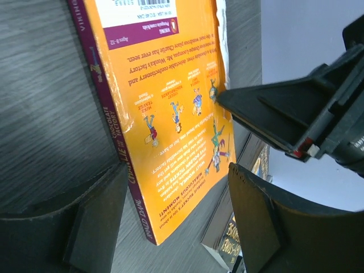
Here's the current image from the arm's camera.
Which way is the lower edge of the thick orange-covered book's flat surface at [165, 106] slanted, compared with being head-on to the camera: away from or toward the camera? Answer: Away
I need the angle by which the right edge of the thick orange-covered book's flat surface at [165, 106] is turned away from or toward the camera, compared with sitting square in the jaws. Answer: Away by 51°
